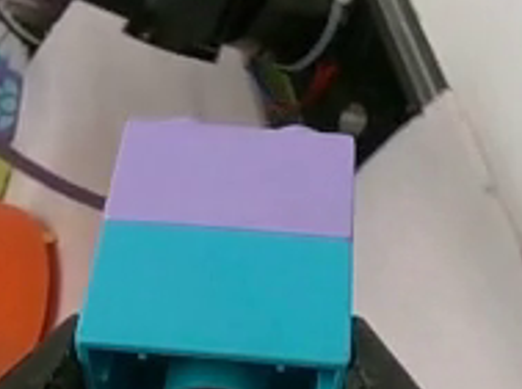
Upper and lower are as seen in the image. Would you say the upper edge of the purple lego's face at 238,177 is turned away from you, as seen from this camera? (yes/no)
Yes.
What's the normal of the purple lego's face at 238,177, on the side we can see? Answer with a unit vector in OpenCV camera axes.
x=0.03, y=-0.69, z=-0.72
